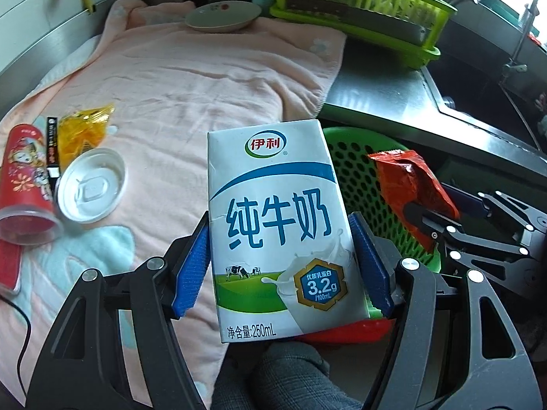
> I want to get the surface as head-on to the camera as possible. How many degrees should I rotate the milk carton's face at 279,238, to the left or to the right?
0°
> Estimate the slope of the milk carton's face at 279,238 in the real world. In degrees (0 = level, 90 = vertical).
10°
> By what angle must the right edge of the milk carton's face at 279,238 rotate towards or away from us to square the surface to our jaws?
0°
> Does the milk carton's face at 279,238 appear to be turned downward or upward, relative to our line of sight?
up
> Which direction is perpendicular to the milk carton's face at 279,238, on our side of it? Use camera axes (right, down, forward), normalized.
(-0.03, -0.33, -0.94)
